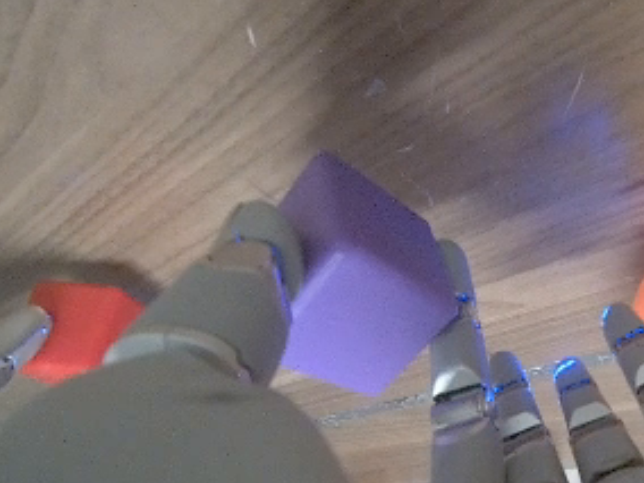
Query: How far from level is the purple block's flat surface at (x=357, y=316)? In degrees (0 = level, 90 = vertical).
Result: 26 degrees
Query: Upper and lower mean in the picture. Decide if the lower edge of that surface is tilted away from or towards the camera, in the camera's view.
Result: Away
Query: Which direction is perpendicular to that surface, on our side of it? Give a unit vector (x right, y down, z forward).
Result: (0.06, 0.58, -0.81)
